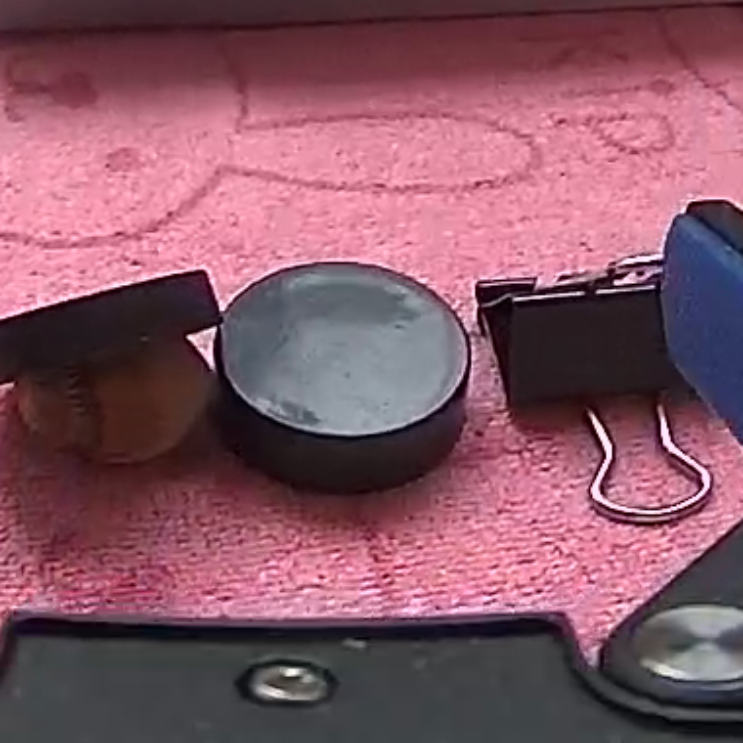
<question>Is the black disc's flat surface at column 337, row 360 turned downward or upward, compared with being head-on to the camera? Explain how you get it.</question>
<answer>Normal (right, down, forward): x=0.05, y=-0.68, z=-0.73
Result: Up.</answer>
